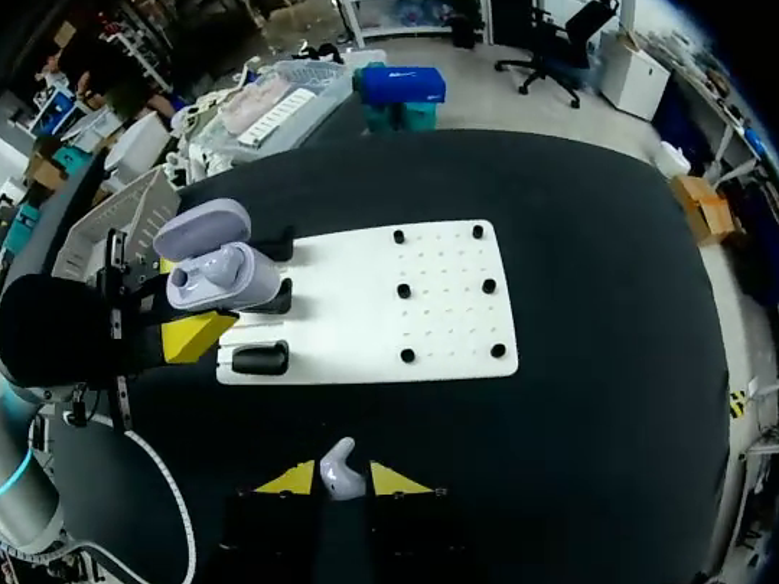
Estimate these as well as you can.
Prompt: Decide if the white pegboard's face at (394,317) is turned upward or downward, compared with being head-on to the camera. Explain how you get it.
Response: Normal (right, down, forward): x=-0.12, y=-0.40, z=-0.91
Result: up

